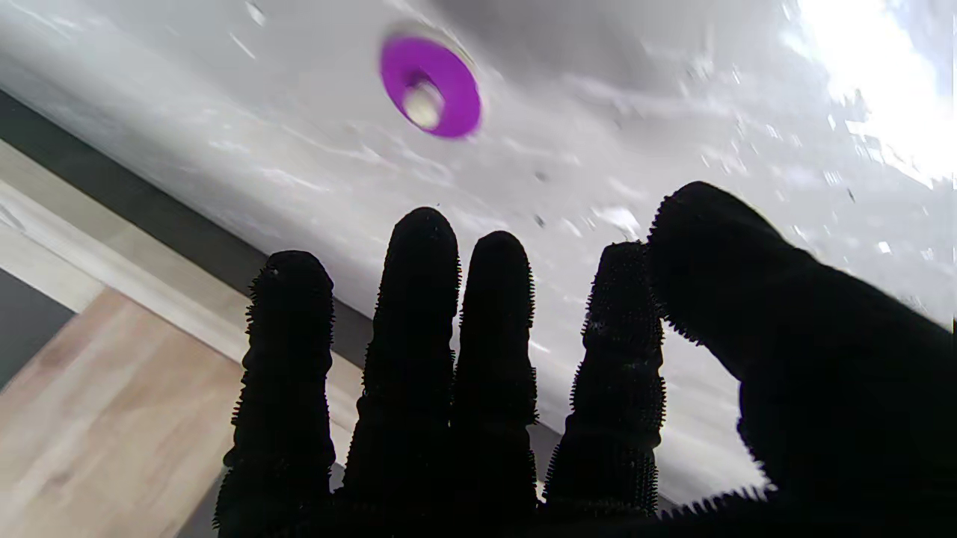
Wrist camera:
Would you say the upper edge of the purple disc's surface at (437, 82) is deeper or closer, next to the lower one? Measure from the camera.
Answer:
Closer.
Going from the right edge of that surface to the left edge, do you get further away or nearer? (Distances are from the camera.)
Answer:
Further away.
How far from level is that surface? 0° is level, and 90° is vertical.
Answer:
1°.
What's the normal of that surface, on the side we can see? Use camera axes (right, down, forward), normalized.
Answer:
(-0.43, 0.78, -0.45)
